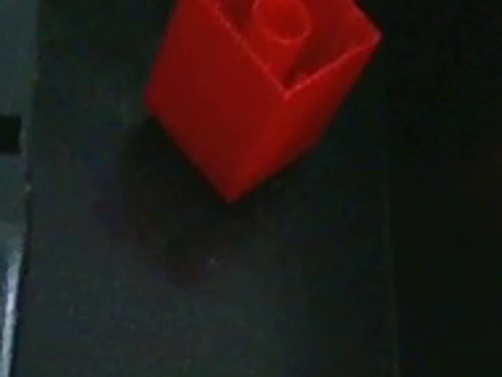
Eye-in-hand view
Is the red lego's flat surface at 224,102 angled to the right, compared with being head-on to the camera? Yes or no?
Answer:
No.
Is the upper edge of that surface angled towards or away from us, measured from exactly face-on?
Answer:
Towards us.
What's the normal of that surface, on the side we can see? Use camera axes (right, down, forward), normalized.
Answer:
x=-0.63, y=0.50, z=-0.59
